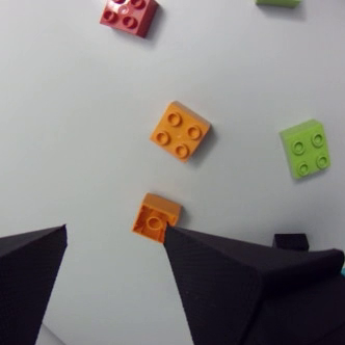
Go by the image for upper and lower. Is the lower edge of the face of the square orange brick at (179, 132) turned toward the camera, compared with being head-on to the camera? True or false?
false

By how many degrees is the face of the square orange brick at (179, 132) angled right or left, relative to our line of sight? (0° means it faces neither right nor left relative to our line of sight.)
left by 11 deg

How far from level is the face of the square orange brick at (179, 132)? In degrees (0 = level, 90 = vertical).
2 deg

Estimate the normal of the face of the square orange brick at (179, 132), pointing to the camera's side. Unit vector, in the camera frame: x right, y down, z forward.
[-0.21, 0.34, -0.92]

